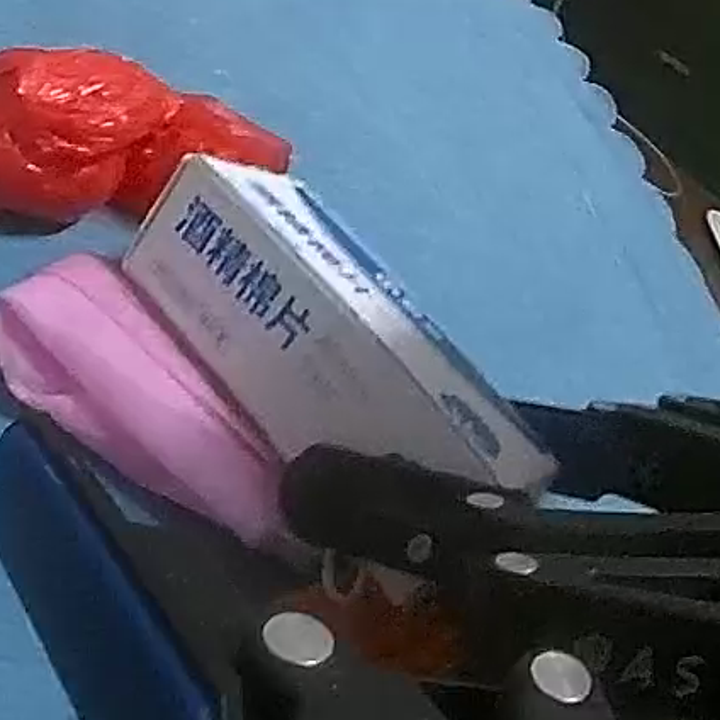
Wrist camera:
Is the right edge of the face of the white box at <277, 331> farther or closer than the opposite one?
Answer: Closer
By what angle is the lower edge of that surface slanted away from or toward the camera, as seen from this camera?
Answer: Toward by 3 deg
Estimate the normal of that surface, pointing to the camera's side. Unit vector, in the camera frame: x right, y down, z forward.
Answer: x=-0.38, y=-0.02, z=-0.93
